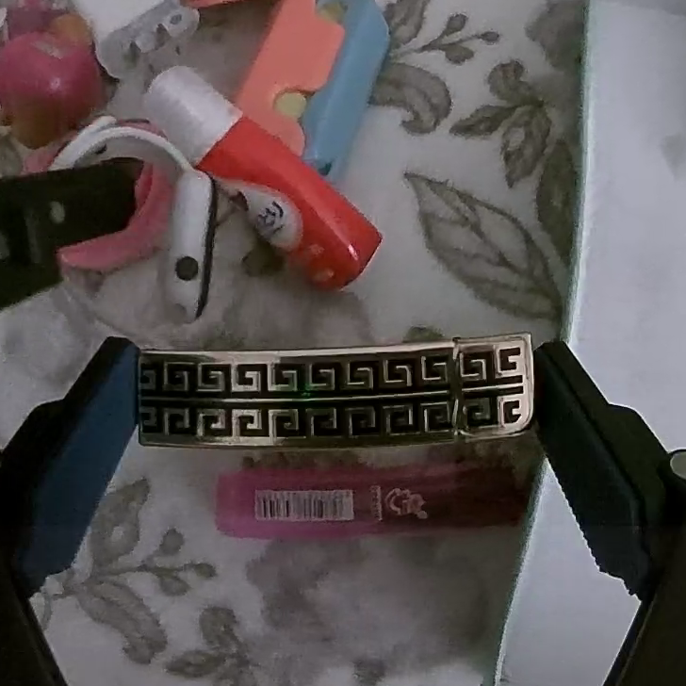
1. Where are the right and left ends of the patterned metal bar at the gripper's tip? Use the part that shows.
(534,384) and (138,399)
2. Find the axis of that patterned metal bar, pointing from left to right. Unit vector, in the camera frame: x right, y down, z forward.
[1.00, -0.05, -0.04]
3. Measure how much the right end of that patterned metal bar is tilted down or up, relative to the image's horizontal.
Up by 2 degrees
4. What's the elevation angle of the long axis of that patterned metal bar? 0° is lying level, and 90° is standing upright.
8 degrees
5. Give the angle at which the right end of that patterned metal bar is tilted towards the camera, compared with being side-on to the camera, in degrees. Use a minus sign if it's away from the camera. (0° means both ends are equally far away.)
3
